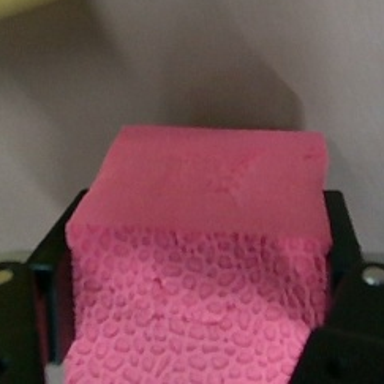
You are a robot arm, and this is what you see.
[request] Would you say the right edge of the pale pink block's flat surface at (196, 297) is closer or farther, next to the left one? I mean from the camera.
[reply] closer
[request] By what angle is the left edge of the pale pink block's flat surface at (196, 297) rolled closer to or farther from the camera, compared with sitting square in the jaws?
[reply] farther by 4 degrees
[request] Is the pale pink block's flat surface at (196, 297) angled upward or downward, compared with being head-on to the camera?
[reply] down
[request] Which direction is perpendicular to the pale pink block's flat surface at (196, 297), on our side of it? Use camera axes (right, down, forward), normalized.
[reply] (-0.16, 0.33, -0.93)
